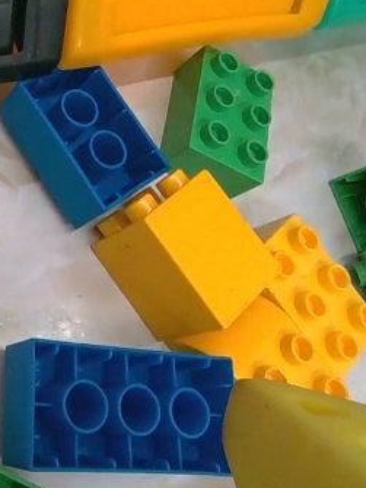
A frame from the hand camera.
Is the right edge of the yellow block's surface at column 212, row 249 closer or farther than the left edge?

Farther

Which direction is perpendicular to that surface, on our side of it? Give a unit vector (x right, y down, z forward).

x=0.59, y=-0.27, z=-0.76

